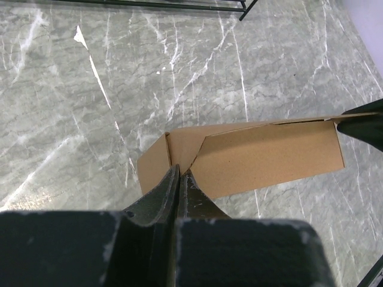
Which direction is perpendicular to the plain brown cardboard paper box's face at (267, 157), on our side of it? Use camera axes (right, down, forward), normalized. x=0.39, y=-0.03, z=-0.92
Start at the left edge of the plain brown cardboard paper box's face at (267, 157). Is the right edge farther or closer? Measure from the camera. Farther.
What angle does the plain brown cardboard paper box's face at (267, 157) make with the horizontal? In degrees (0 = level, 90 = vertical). 14°.
